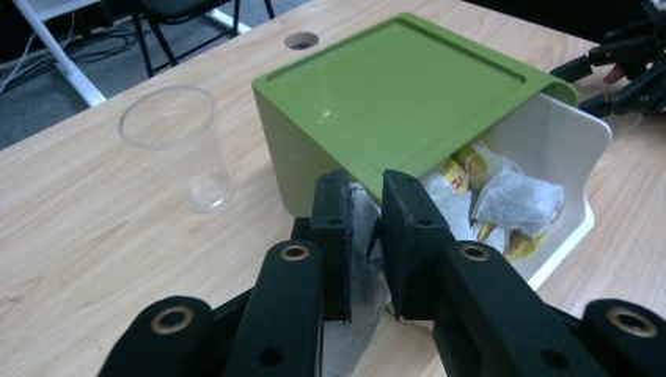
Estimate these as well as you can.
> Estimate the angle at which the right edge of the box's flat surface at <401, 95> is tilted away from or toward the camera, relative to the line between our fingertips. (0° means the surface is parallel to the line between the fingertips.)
Toward by 4°
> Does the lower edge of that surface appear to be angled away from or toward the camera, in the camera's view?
Toward
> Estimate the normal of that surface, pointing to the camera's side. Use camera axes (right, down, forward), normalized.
[-0.07, -0.63, -0.77]
